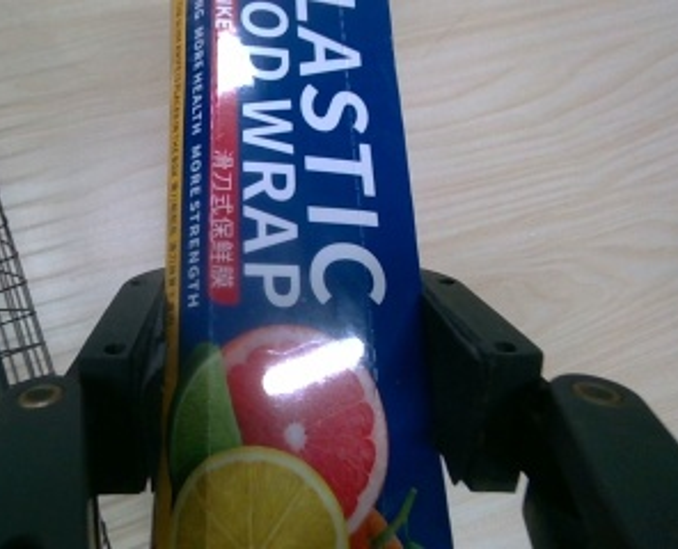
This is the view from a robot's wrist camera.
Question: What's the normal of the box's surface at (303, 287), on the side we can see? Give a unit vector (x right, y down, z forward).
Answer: (0.39, -0.30, -0.87)

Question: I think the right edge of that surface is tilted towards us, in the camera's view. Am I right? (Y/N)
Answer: N

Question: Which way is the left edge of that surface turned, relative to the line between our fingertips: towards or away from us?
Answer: Towards us

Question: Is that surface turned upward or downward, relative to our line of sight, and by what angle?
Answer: 17° upward

